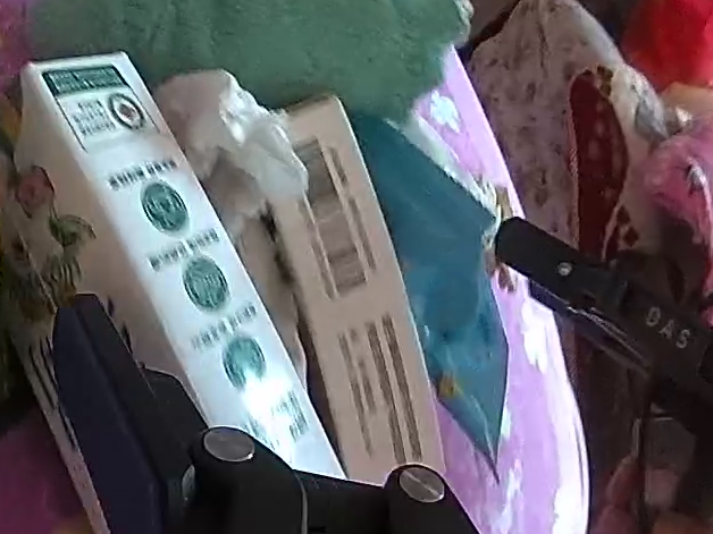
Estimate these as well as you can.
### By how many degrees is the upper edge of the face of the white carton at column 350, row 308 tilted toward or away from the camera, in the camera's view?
0°.

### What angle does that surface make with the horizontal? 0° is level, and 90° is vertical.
41°.

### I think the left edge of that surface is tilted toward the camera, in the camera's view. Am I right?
Yes.

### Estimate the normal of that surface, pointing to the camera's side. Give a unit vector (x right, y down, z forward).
[0.33, -0.06, -0.94]

